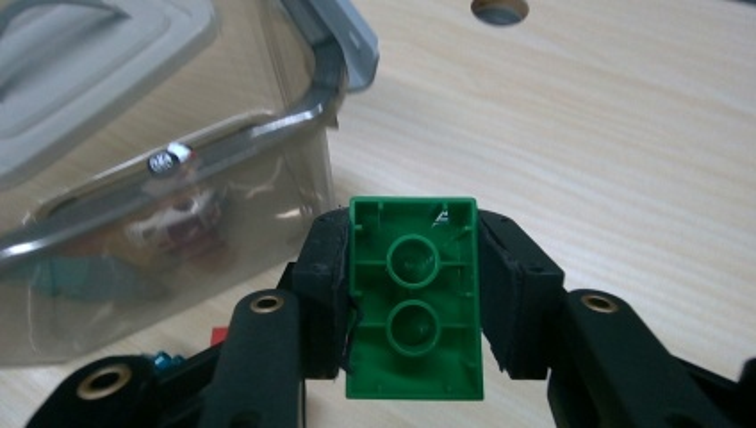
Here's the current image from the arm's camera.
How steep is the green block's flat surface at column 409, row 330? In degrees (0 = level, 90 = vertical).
8 degrees.

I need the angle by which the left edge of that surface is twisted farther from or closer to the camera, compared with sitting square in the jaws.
Closer by 2 degrees.

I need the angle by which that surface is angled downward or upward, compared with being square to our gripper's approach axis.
Up by 38 degrees.

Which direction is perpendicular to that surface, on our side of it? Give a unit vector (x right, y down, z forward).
(0.04, -0.34, -0.94)

